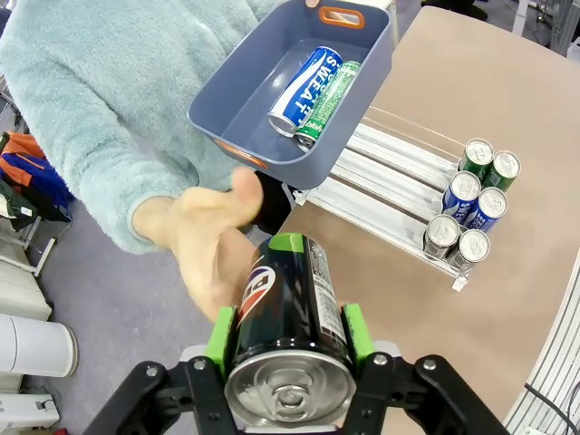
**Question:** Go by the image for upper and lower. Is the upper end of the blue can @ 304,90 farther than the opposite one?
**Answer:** yep

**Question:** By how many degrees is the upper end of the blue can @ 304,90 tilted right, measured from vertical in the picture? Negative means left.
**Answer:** 34

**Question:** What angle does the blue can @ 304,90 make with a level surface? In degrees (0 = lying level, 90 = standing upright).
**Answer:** 3 degrees

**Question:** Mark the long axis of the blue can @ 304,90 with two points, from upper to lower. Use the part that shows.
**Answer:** 332,49 and 277,131

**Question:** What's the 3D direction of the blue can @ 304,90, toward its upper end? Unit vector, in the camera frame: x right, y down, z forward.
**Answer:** (0.50, -0.86, 0.10)

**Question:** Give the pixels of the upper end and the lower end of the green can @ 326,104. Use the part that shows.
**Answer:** 355,60 and 298,148

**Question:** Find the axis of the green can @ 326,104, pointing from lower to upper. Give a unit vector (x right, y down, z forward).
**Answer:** (0.51, -0.85, 0.13)

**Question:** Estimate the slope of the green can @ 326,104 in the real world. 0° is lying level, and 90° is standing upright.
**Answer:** 1 degree

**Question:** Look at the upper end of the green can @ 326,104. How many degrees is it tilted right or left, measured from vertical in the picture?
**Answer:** right by 33 degrees

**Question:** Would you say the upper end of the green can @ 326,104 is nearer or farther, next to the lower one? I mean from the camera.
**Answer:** farther

